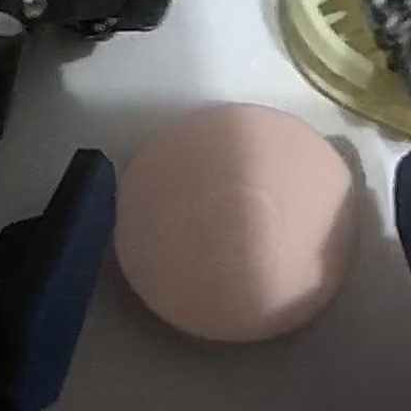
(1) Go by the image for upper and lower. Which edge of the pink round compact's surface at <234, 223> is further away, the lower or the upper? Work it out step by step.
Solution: Normal (right, down, forward): (-0.10, -0.21, -0.97)
Result: the upper edge
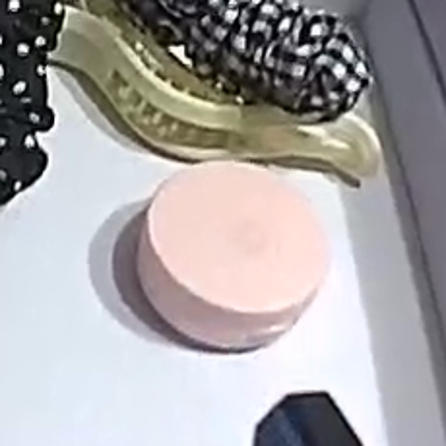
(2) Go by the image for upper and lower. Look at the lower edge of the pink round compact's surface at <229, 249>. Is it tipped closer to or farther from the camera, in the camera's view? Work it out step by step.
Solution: Normal (right, down, forward): (0.26, -0.55, -0.80)
Result: closer to the camera
